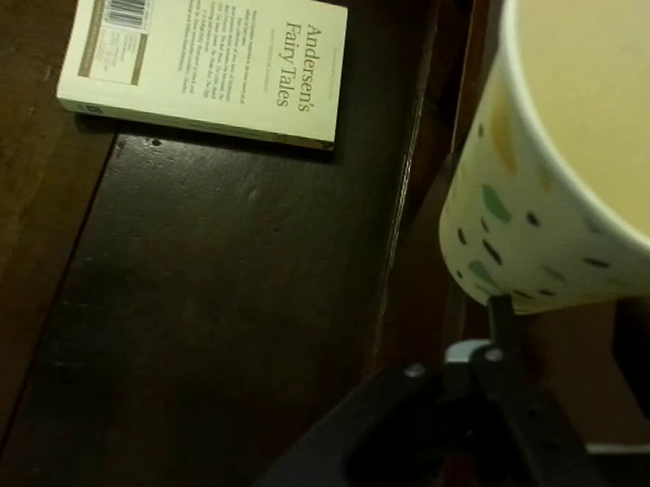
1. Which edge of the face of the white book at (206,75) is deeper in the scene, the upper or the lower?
The upper edge.
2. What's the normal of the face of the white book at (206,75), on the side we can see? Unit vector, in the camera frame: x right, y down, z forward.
(0.03, -0.27, -0.96)
